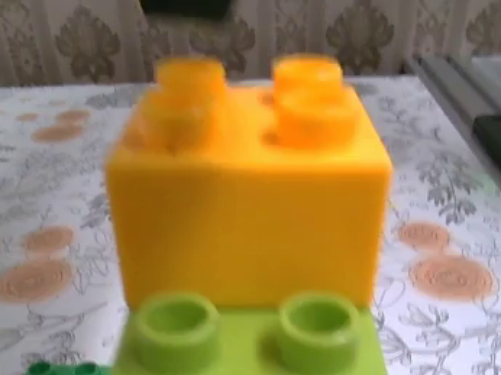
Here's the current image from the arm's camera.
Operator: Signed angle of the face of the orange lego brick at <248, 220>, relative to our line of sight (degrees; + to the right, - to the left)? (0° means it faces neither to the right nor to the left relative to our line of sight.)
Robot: -3
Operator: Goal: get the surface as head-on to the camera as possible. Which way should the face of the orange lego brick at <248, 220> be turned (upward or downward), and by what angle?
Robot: Turn it upward by 28°.
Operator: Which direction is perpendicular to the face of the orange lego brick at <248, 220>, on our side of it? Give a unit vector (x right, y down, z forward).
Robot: [-0.04, 0.42, -0.91]
